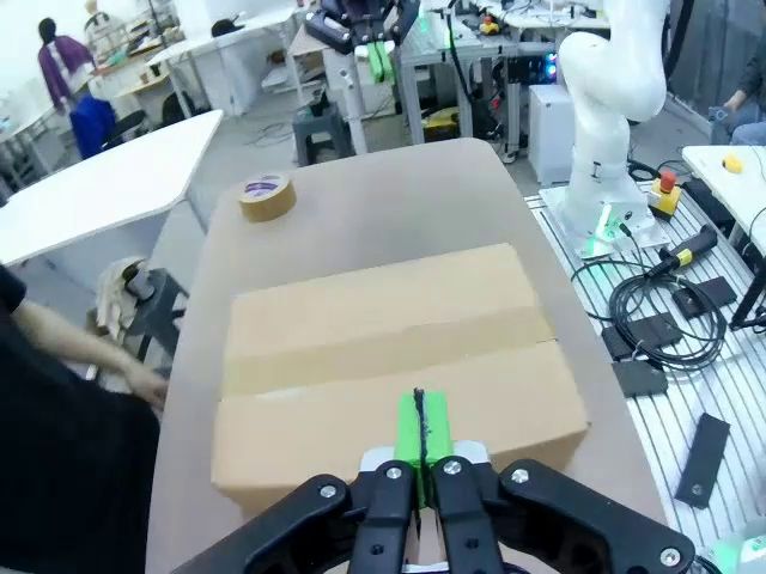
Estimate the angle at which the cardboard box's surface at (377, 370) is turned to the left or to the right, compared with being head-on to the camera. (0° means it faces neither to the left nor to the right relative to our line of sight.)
to the left by 10 degrees
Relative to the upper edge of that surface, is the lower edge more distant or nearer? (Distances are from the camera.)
nearer
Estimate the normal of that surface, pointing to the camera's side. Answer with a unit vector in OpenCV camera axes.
x=-0.15, y=-0.65, z=-0.75
